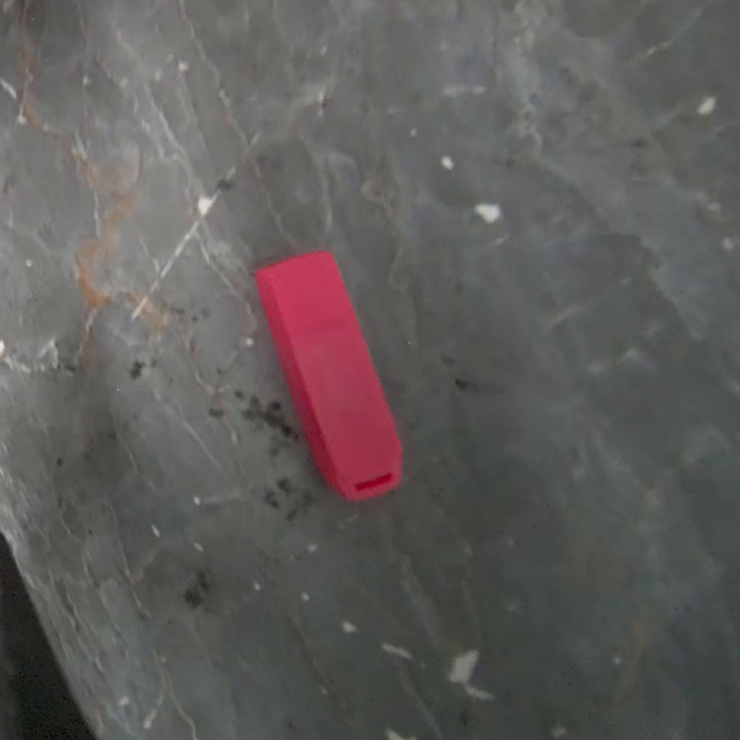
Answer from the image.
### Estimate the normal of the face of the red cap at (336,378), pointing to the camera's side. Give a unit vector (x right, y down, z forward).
x=0.58, y=0.07, z=-0.81

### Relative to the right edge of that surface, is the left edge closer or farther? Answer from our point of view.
Closer

